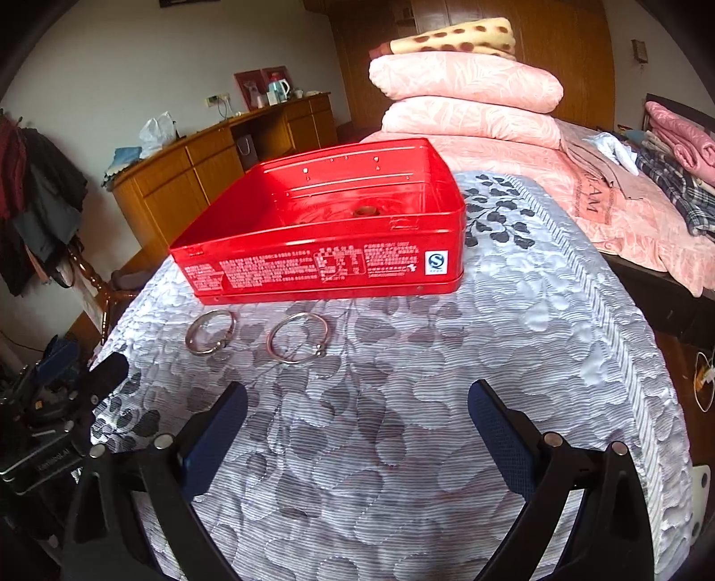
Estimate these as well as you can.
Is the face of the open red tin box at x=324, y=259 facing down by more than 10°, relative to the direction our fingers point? yes
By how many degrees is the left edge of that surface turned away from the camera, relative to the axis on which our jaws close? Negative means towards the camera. 6
